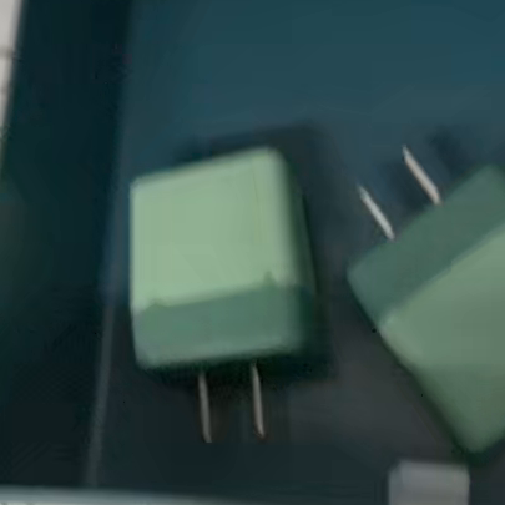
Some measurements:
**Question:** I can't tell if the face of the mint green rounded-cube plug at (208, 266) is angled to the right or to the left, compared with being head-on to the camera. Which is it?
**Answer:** left

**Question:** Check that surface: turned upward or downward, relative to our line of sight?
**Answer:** up

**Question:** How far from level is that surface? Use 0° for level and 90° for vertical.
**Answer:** 2 deg

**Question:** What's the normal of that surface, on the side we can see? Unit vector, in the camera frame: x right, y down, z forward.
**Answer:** [-0.27, -0.29, -0.92]

